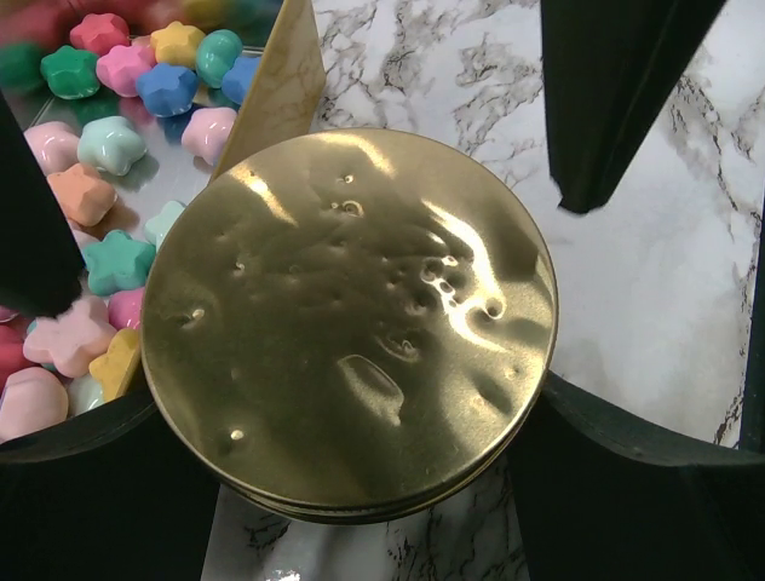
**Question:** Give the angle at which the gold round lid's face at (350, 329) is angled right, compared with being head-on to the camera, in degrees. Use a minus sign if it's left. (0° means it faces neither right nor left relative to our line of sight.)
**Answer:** -6

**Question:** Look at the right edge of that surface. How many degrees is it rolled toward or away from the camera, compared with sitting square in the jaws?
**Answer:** toward by 1 deg

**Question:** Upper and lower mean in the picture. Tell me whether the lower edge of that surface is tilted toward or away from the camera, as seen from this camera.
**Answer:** toward

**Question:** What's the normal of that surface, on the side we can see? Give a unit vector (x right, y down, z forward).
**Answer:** (-0.04, -0.42, -0.91)

